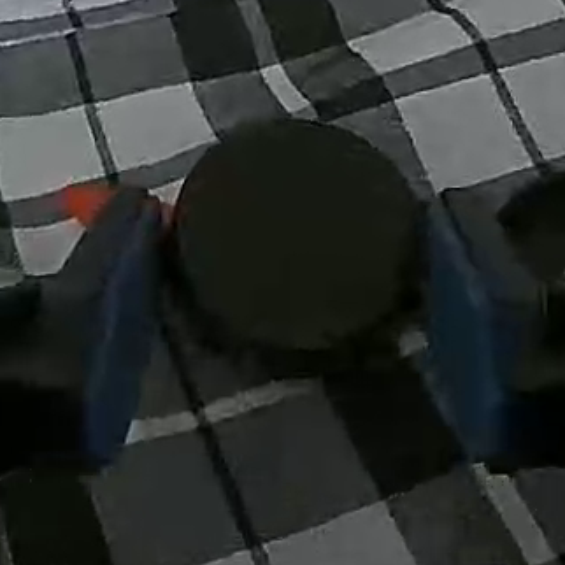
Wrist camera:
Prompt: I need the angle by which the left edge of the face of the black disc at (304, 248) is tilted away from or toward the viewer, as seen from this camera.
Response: away by 6°

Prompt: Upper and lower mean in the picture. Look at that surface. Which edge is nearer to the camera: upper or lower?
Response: lower

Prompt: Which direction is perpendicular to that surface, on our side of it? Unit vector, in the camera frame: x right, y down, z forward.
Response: (-0.11, -0.35, -0.93)

